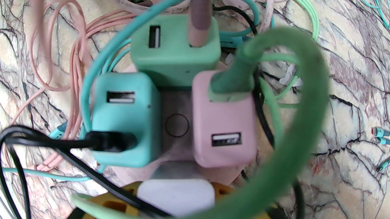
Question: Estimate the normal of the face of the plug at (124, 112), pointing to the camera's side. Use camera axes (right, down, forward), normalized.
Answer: x=0.09, y=-0.17, z=-0.98

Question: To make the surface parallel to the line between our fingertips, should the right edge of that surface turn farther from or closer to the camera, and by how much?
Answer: Turn it 1° closer to the camera.

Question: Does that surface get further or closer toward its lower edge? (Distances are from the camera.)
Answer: Closer.

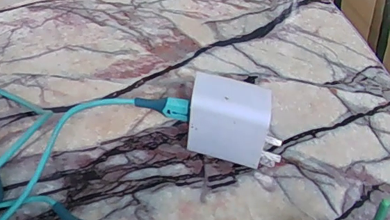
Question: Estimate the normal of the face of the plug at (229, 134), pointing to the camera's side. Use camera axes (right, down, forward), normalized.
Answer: x=-0.16, y=0.71, z=-0.69

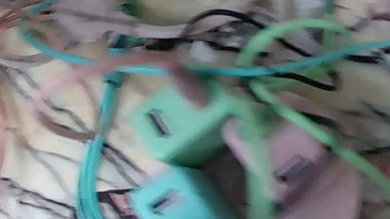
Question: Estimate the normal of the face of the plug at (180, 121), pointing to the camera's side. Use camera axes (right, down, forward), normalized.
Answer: x=-0.30, y=-0.21, z=-0.93

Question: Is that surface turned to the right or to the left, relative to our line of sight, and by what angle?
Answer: 20° left.

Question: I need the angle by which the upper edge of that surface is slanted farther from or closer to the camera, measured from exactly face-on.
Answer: 11° farther.

